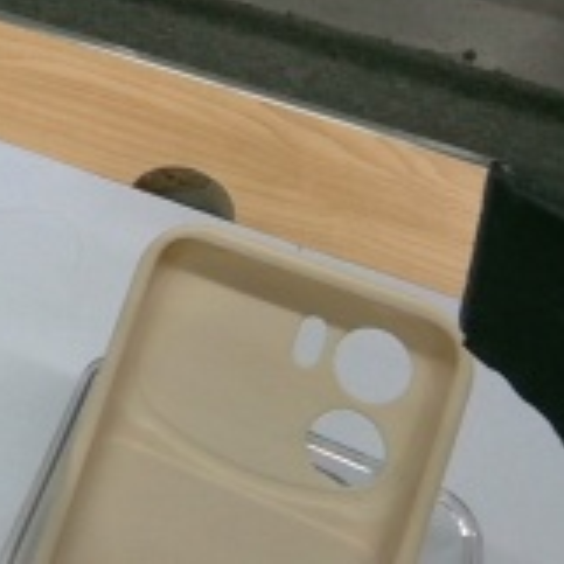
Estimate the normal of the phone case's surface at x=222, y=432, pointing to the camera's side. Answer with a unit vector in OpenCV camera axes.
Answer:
[0.16, -0.02, -0.99]
